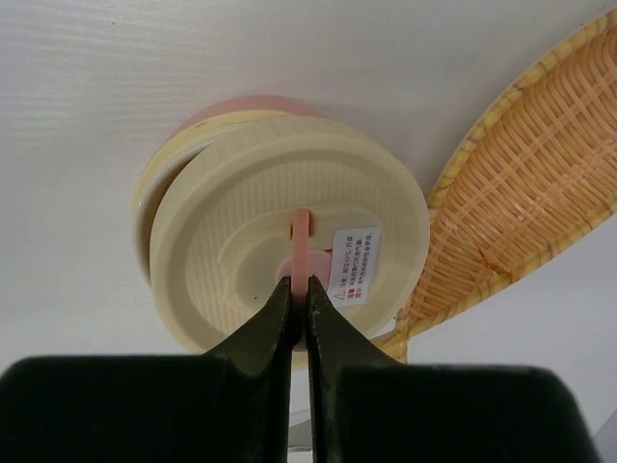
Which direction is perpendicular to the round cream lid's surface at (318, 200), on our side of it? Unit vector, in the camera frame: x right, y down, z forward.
(0.19, 0.54, -0.82)

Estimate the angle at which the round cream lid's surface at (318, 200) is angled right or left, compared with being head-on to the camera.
14° right.

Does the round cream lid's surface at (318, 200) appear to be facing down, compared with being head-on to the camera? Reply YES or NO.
YES

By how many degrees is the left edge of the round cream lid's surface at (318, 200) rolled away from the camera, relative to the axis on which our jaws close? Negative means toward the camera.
-11

